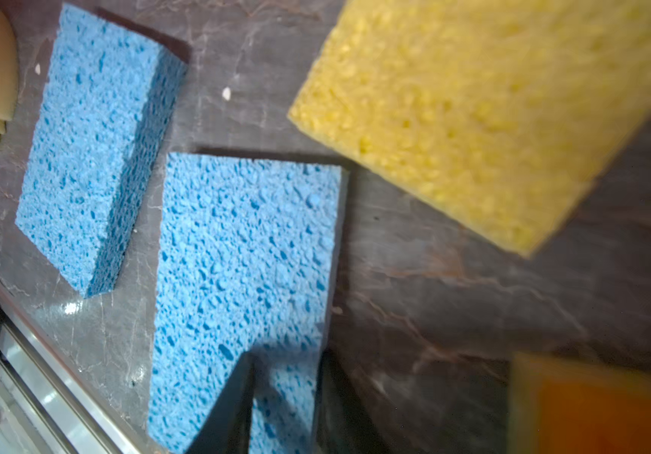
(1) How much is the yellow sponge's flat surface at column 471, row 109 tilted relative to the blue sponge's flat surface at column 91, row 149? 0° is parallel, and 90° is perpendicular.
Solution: 1°
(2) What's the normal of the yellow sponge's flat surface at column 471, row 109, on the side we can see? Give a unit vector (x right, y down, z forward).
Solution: (-0.24, 0.04, -0.97)
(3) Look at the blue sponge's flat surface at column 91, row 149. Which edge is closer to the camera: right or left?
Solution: the right edge
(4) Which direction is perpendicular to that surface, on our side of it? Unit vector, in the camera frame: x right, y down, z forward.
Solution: (-0.22, 0.05, -0.97)
